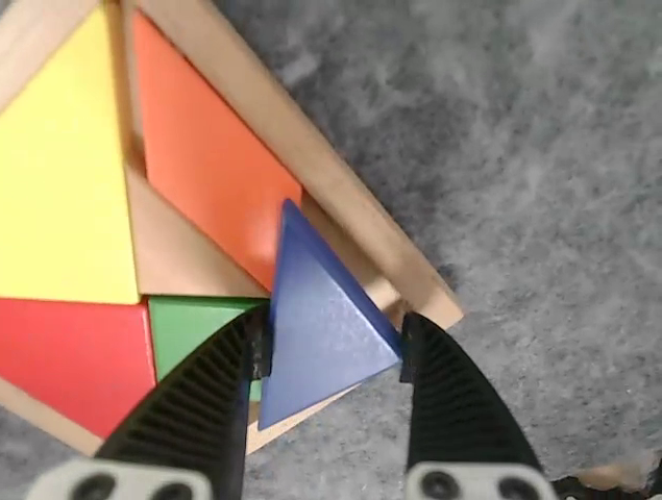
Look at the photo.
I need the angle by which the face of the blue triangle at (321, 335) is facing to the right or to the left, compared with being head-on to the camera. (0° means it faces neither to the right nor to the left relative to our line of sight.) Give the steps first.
Normal (right, down, forward): (-0.17, 0.40, -0.90)
Result: To the left by 13 deg

